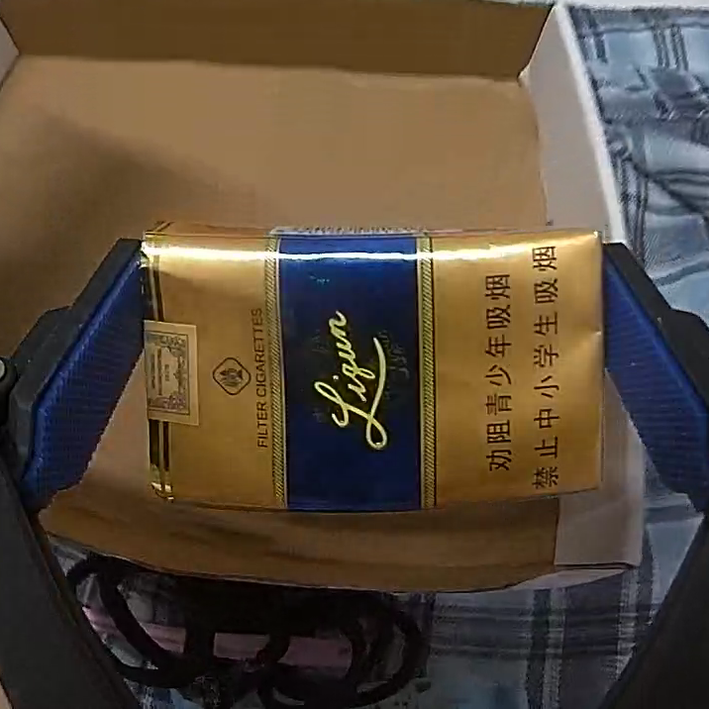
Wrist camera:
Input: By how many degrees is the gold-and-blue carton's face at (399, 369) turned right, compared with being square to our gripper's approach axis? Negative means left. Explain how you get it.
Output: Normal (right, down, forward): [-0.06, 0.17, -0.98]
Fingers: [0.01, -0.65, 0.76]
Result: -3
